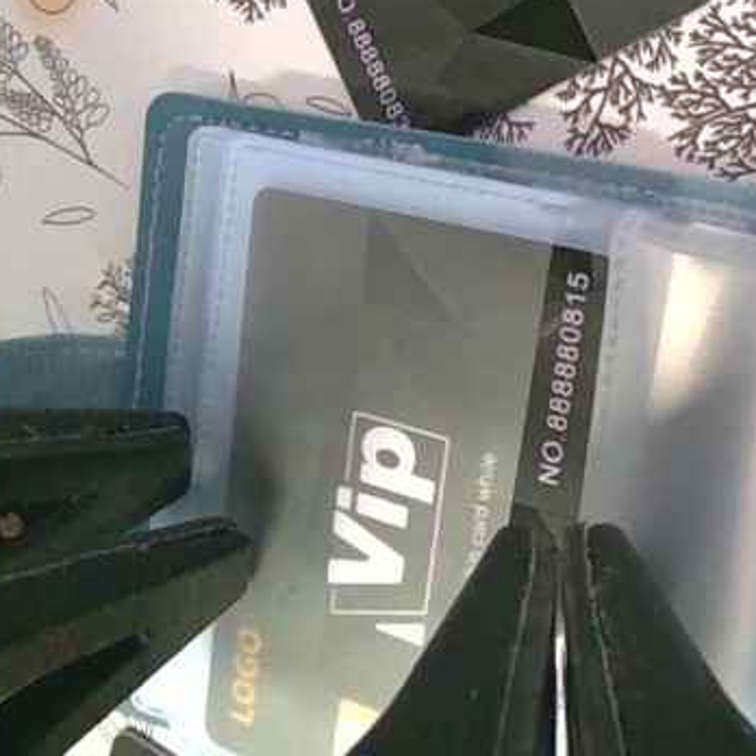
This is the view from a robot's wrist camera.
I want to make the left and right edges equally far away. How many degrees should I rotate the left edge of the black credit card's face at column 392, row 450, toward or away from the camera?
turn it 31° toward the camera

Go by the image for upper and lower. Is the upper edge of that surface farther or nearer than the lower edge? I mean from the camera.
nearer

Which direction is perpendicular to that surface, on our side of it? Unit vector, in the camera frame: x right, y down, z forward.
[-0.51, 0.20, -0.83]

